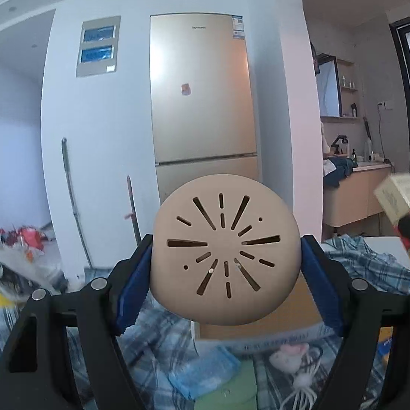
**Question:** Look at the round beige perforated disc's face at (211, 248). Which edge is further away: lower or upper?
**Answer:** The upper edge.

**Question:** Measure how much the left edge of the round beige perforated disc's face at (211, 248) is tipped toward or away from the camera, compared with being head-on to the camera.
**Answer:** 0 degrees.

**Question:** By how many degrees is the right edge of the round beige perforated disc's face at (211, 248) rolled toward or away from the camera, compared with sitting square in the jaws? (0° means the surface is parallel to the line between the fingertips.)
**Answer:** Away from the camera by 3 degrees.

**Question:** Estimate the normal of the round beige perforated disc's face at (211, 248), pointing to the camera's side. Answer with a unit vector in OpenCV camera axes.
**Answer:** [-0.03, -0.39, -0.92]

